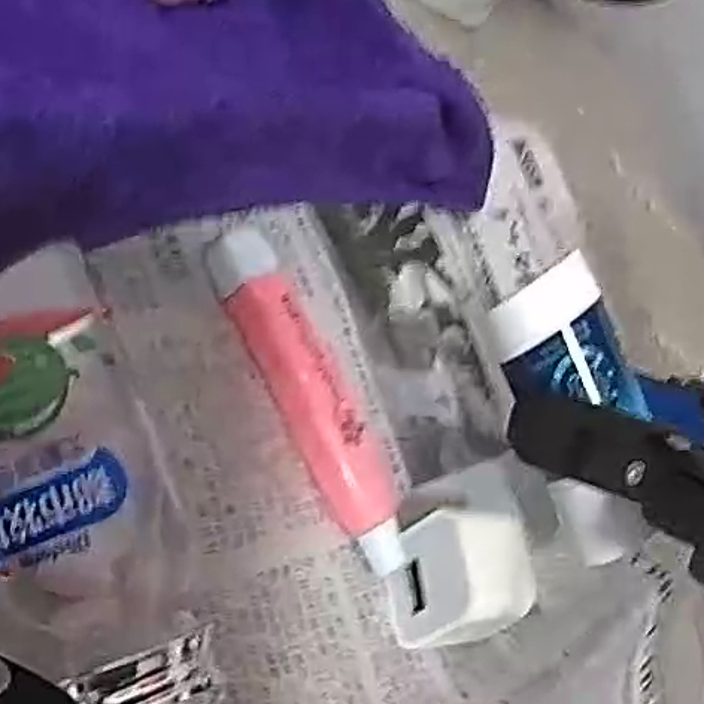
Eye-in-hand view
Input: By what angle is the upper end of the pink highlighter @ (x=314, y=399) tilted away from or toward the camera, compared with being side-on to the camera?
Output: 1 deg away
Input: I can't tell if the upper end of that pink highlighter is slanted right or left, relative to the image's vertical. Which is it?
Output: left
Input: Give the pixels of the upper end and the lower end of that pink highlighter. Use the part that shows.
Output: (x=219, y=235) and (x=395, y=568)
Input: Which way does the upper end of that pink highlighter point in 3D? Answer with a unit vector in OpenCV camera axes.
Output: [-0.53, -0.85, 0.04]
